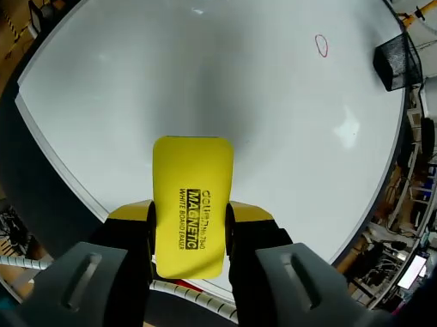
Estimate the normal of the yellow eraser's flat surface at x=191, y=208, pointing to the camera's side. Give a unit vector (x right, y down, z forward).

[0.16, 0.13, -0.98]

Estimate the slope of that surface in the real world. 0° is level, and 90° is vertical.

1 deg

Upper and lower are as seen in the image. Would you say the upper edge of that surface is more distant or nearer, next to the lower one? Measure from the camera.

Nearer

